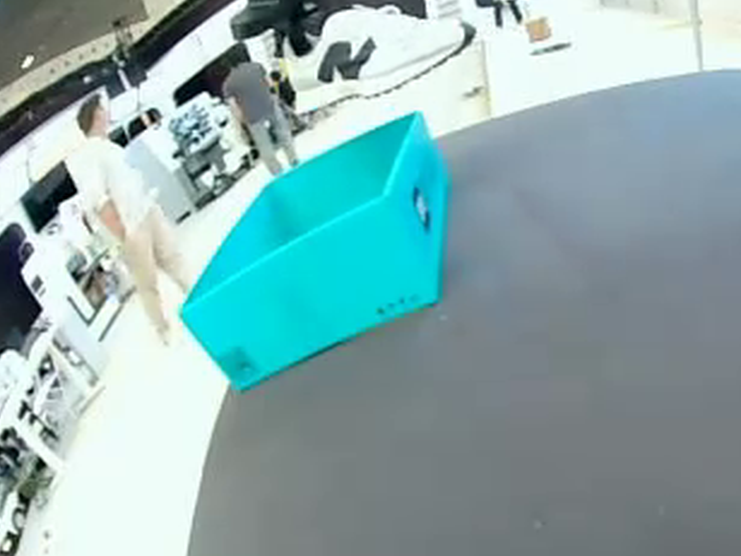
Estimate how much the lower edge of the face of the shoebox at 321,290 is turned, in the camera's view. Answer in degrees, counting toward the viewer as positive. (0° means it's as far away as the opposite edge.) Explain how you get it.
Normal (right, down, forward): (-0.10, 0.55, -0.83)
Result: -35
